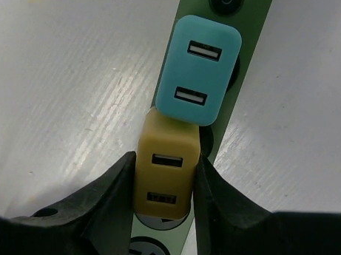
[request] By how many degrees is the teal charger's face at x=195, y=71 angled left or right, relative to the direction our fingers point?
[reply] left by 4 degrees
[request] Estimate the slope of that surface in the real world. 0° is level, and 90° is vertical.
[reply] 3 degrees
